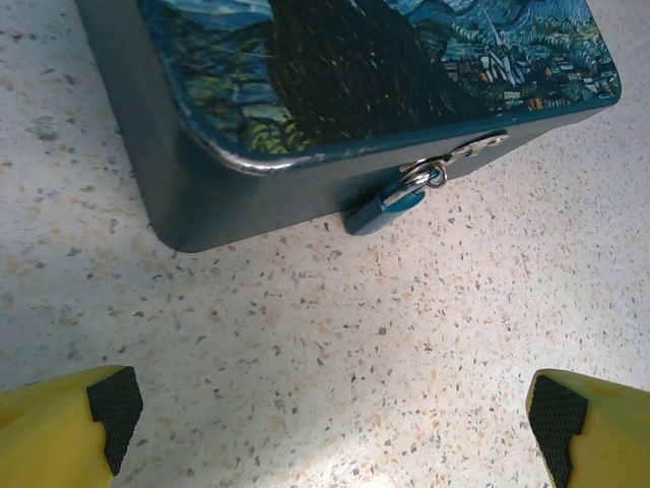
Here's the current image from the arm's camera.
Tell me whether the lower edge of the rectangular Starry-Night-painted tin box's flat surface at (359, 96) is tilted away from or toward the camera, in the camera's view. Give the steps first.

Normal (right, down, forward): [0.42, -0.26, -0.87]
Result: toward

